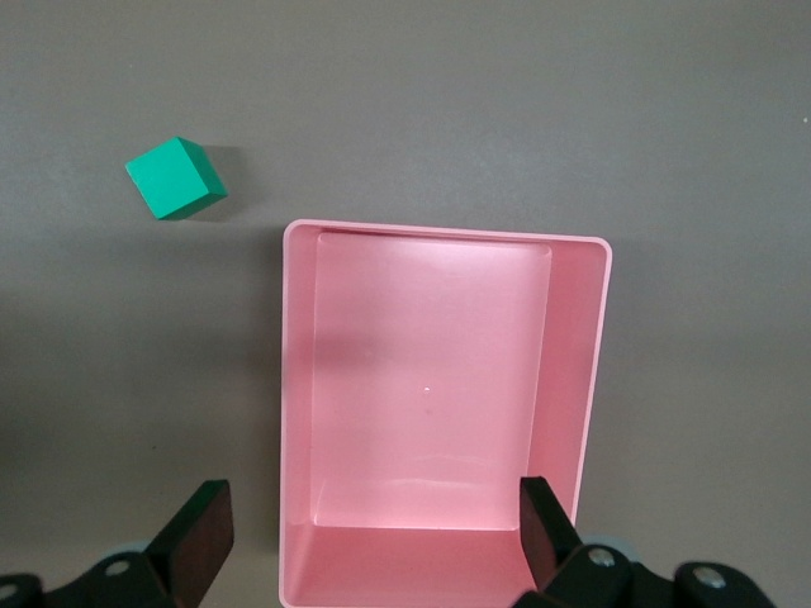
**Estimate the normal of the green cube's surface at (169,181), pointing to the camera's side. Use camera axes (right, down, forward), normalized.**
[0.04, 0.18, -0.98]

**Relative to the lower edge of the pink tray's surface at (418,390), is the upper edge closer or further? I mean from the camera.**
Closer

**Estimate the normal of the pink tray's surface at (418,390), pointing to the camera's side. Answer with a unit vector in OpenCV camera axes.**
[0.04, 0.19, -0.98]

